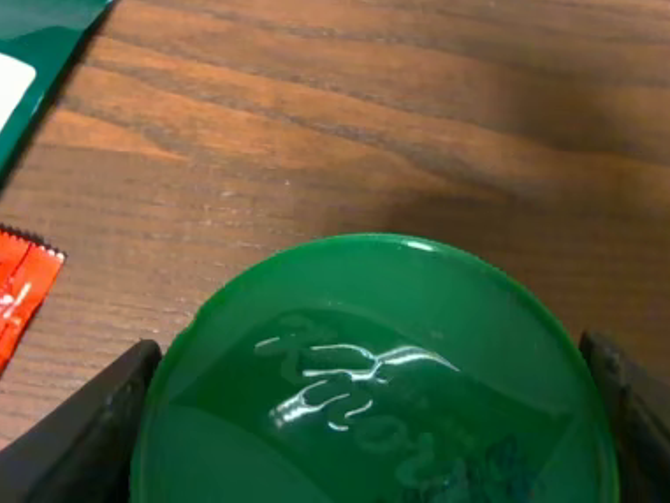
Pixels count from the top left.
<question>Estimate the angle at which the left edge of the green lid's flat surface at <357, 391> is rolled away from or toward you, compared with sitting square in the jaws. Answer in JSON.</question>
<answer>{"direction": "away", "degrees": 1}</answer>
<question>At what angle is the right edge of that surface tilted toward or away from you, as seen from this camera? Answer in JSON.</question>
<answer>{"direction": "toward", "degrees": 1}</answer>
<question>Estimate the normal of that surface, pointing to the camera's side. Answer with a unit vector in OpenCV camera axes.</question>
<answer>(-0.06, -0.30, -0.95)</answer>
